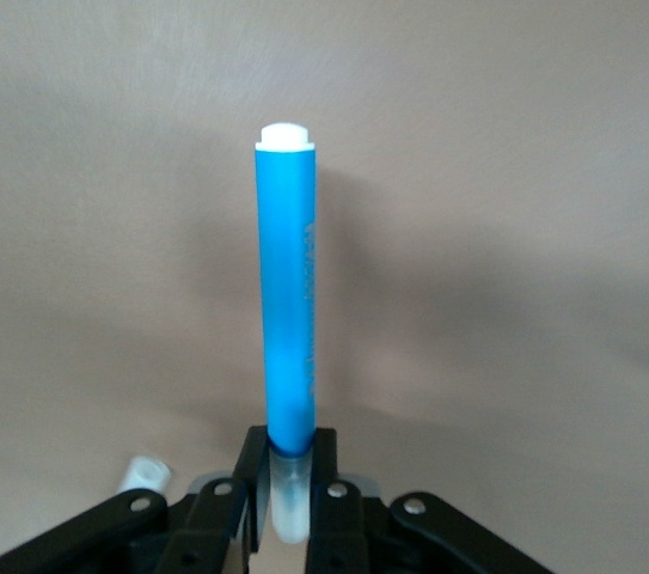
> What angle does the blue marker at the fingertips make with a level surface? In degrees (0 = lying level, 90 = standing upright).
10°
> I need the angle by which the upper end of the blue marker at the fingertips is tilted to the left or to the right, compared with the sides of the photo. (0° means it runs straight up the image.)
1° left
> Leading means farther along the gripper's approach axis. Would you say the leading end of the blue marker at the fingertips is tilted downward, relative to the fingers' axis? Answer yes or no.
Yes
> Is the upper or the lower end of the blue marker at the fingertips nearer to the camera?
Upper
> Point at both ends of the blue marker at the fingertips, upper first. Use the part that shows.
[286, 123] and [293, 541]
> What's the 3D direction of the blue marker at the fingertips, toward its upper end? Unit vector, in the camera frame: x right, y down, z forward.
(0.02, -0.91, -0.42)
